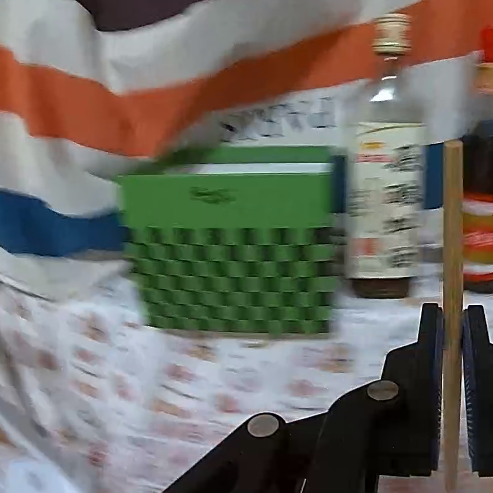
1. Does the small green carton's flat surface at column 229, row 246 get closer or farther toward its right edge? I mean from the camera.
Closer.
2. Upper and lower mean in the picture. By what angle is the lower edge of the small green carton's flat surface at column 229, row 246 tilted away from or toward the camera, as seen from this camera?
24 deg away.
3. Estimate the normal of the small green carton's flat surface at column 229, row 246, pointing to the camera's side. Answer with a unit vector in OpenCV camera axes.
(-0.22, 0.39, -0.89)
